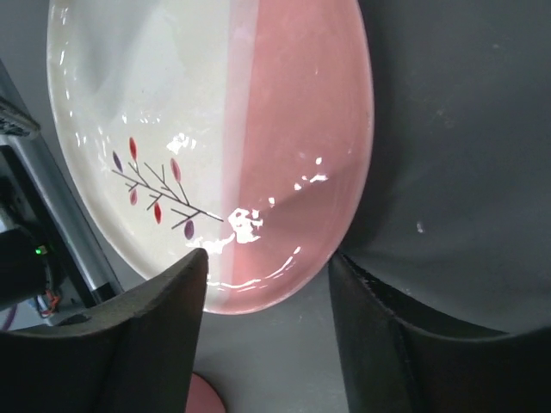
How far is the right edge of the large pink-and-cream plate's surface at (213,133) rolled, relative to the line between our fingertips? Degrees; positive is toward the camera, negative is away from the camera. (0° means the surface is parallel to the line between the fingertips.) 31
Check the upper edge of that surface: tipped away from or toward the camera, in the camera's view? Toward
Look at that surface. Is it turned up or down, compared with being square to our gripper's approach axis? Up
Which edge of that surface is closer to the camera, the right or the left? Right
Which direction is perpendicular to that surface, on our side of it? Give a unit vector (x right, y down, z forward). (-0.50, 0.28, -0.82)
